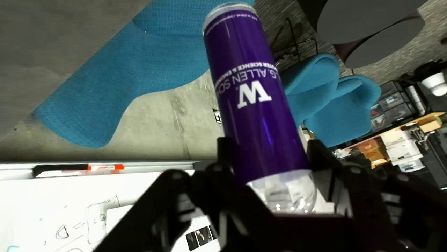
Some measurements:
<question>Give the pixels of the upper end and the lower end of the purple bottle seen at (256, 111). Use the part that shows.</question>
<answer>(223, 4) and (289, 217)</answer>
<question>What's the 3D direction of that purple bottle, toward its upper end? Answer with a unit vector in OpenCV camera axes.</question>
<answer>[-0.23, -0.90, 0.36]</answer>
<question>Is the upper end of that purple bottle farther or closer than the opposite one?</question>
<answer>farther</answer>
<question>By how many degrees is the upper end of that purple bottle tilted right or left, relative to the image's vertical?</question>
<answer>17° left</answer>
